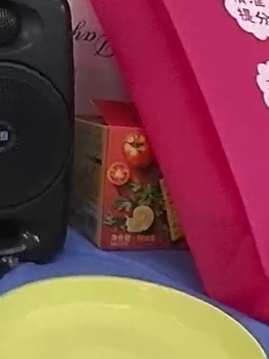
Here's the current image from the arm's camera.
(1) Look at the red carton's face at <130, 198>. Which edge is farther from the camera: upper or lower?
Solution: The lower edge
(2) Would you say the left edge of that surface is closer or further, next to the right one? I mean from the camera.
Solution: Closer
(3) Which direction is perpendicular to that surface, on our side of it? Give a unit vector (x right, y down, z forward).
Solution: (0.30, 0.19, -0.94)
